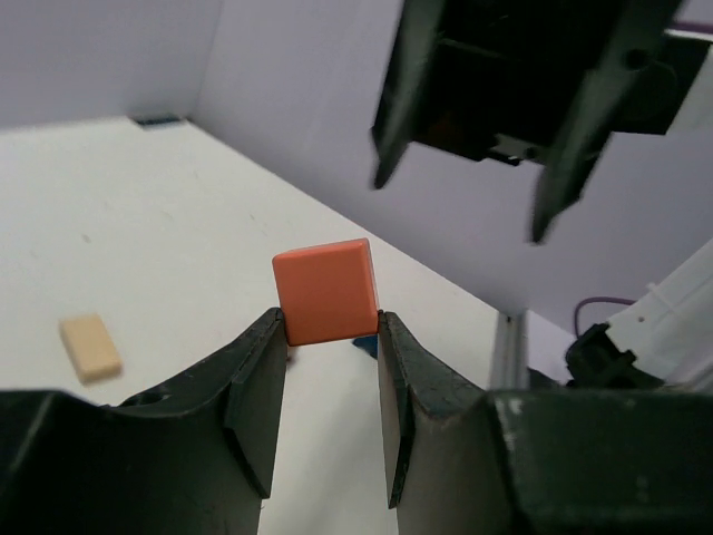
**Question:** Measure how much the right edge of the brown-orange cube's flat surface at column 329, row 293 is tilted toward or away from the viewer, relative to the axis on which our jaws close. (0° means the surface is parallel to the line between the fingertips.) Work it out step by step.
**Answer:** Normal (right, down, forward): [-0.03, 0.12, -0.99]
Line between the fingertips: [1.00, 0.00, 0.01]
Result: toward by 2°

